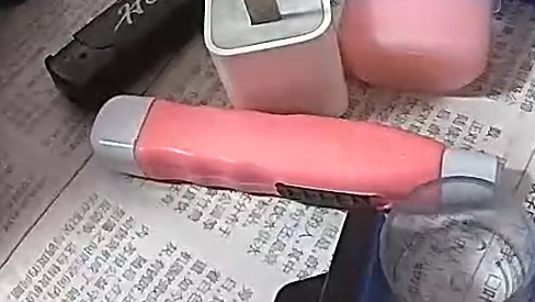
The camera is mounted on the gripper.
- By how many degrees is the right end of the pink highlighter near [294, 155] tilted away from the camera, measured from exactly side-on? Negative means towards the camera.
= -18
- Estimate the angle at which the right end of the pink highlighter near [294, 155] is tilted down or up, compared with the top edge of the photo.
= down by 5°
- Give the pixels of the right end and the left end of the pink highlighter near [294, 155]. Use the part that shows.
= [498, 169] and [91, 134]
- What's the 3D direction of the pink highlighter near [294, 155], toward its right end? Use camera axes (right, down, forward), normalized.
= (0.94, 0.08, -0.32)
